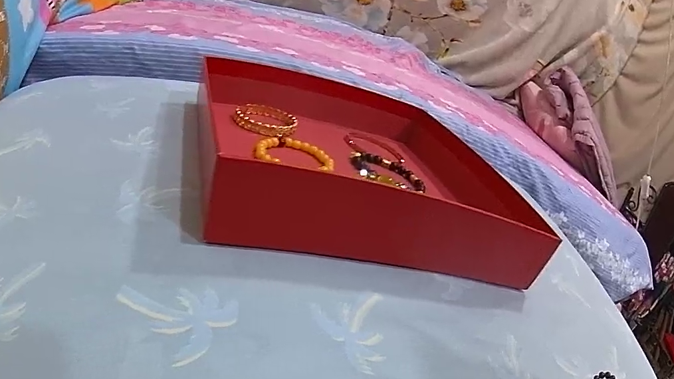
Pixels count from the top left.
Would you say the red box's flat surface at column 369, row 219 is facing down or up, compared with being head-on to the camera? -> down
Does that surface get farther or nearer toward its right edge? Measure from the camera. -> farther
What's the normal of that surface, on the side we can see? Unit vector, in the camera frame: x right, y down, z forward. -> [0.27, 0.53, -0.80]
